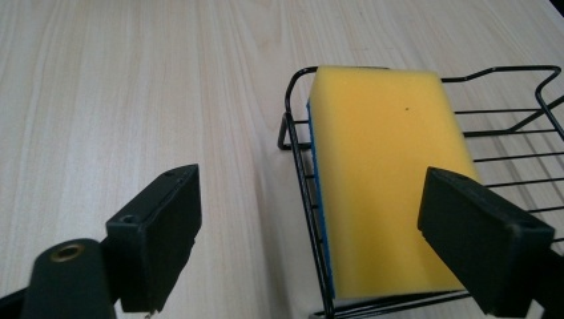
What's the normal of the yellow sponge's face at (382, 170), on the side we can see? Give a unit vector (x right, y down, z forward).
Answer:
x=0.12, y=-0.39, z=-0.91
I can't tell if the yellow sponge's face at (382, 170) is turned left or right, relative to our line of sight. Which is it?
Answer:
Right.
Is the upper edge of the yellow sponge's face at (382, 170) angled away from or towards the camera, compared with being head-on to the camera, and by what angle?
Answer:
23 deg away.
